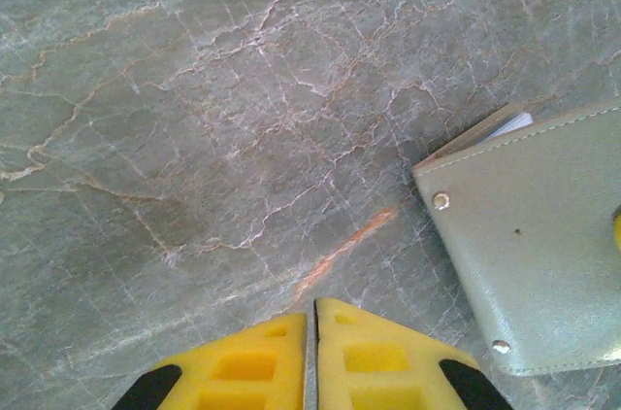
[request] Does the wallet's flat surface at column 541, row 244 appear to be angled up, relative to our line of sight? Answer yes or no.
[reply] no
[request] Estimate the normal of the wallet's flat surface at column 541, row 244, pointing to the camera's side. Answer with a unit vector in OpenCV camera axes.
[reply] (-0.40, 0.36, -0.84)
